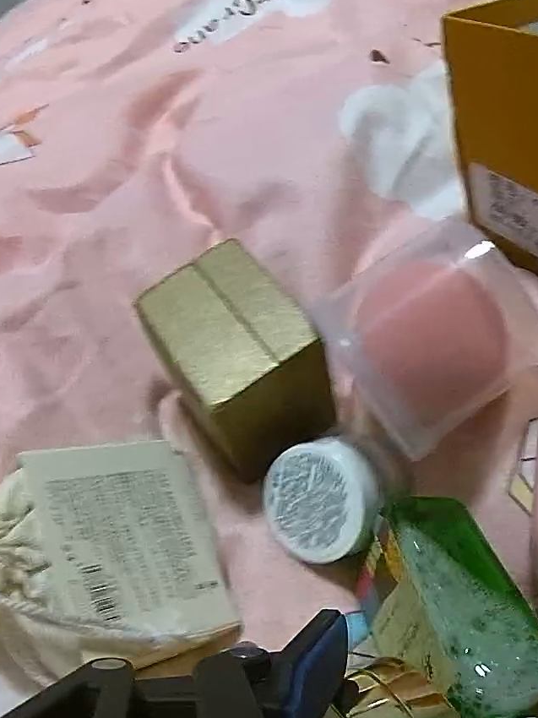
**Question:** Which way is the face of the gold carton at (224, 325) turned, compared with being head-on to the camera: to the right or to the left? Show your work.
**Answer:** Normal (right, down, forward): (-0.18, -0.54, -0.82)
Result: Left.

